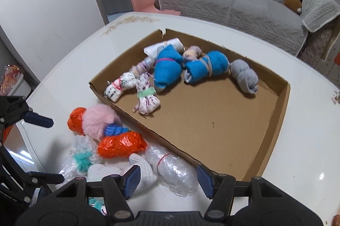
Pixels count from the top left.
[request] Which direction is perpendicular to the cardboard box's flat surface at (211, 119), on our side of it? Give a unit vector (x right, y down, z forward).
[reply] (-0.12, -0.52, -0.85)
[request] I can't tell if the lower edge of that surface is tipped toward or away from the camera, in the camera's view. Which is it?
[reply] Toward.
